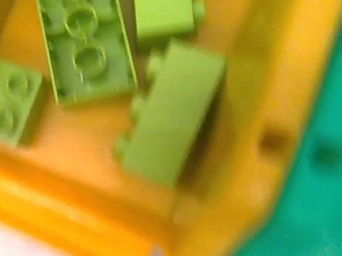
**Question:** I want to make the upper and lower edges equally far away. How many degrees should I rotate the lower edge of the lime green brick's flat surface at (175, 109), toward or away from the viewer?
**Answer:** Turn it 9 deg away from the viewer

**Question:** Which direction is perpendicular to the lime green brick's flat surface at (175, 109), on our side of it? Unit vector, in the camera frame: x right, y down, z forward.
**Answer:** [0.01, -0.11, -0.99]

